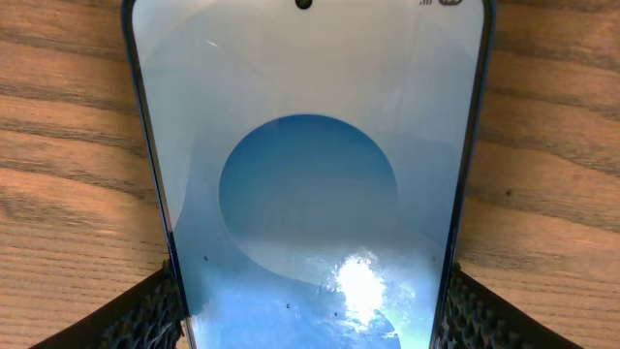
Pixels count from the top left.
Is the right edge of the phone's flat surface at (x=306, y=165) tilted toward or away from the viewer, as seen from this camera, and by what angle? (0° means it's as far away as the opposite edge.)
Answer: toward by 3°
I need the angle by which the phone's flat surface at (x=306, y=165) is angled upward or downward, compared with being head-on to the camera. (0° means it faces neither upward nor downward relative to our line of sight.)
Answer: down by 19°
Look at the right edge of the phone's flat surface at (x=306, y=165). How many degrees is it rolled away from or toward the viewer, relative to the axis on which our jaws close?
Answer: toward by 1°
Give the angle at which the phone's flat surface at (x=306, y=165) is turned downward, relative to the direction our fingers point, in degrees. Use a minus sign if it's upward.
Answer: -5
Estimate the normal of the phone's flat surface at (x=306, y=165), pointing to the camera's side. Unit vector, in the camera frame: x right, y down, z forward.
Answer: (-0.03, 0.36, -0.93)
